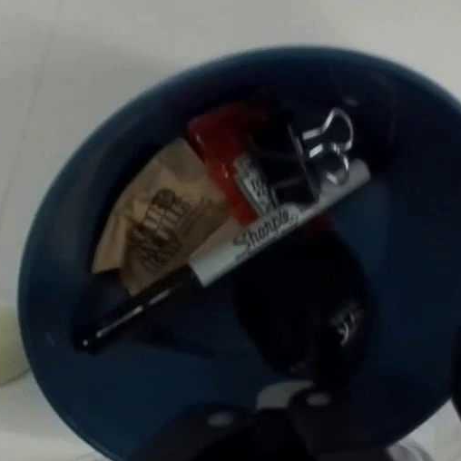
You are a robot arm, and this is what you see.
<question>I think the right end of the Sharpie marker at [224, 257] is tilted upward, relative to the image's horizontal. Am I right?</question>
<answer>Yes.</answer>
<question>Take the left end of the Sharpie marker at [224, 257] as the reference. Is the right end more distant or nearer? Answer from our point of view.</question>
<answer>More distant.</answer>
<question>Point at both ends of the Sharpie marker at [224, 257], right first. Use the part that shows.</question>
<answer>[369, 170] and [74, 345]</answer>
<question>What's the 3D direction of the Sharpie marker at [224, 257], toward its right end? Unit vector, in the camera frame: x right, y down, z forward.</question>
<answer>[0.84, -0.49, 0.25]</answer>
